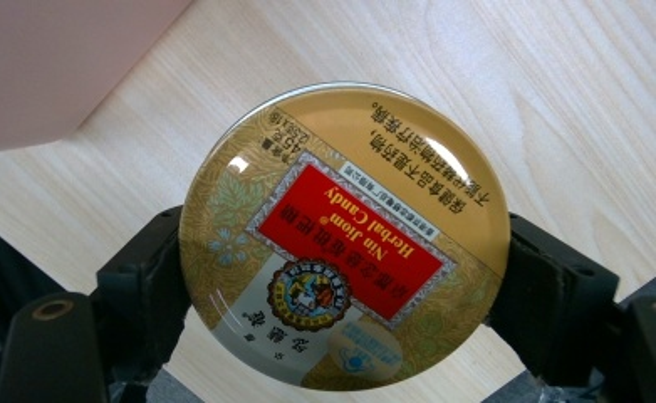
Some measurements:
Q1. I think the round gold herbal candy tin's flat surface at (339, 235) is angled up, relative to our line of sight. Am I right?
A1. no

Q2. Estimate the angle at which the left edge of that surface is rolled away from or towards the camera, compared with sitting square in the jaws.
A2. 2 degrees away

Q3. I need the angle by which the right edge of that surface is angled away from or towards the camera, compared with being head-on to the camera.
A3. 4 degrees away

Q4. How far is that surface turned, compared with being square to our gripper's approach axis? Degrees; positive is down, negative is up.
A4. -3

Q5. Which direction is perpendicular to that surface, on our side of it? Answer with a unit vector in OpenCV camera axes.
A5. x=0.04, y=0.26, z=-0.96

